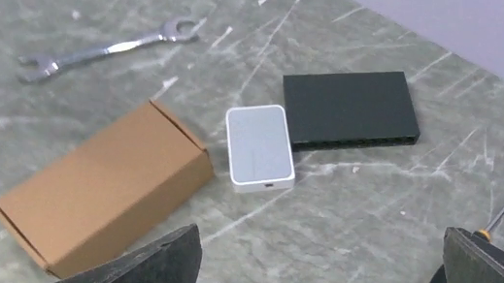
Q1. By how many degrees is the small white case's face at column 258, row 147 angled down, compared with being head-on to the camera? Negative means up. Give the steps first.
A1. Normal (right, down, forward): x=-0.07, y=-0.53, z=-0.85
Result: -31

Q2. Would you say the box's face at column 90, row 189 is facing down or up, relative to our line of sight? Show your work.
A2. Normal (right, down, forward): x=-0.06, y=-0.54, z=-0.84
Result: up

